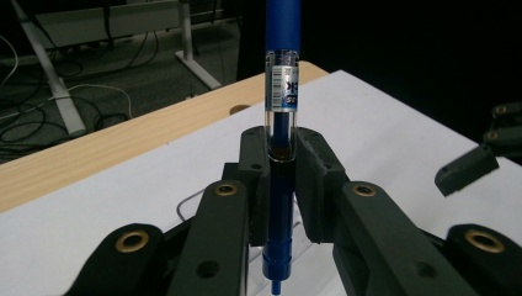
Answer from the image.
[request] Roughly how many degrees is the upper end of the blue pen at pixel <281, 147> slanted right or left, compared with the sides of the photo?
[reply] right by 1°
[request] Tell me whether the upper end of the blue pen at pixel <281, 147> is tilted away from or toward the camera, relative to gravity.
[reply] away
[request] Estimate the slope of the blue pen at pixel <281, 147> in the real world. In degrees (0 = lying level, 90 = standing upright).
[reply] 58°
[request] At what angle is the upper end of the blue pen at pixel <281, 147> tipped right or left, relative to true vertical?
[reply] left by 15°
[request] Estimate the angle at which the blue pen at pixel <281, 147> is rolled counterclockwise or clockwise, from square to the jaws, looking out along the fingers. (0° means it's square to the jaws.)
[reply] 0°
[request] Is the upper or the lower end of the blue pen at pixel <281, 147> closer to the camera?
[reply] upper
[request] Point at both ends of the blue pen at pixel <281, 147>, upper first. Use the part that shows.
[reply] <283, 0> and <279, 294>
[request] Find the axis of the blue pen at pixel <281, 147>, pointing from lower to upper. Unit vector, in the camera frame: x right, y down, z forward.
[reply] x=0.00, y=-0.97, z=-0.25
